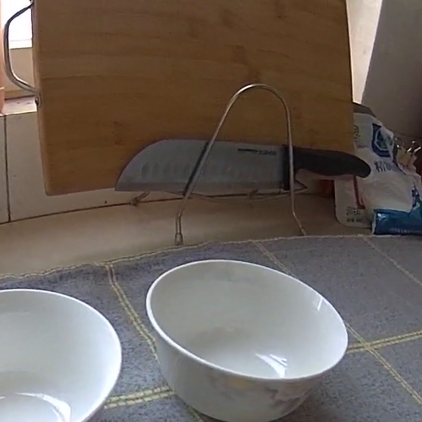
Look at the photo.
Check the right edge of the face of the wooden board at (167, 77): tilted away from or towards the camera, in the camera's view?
Away
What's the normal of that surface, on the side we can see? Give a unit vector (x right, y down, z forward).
(0.59, 0.06, -0.81)
